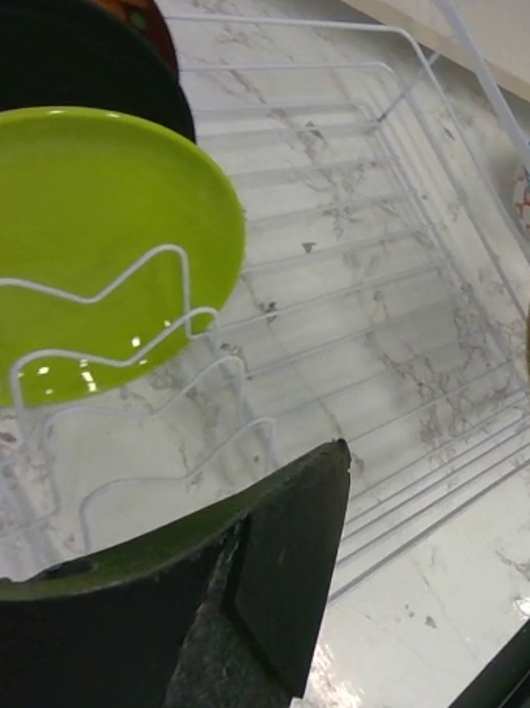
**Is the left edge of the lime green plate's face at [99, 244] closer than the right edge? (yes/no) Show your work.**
Normal (right, down, forward): (0.50, 0.55, -0.67)
Result: yes

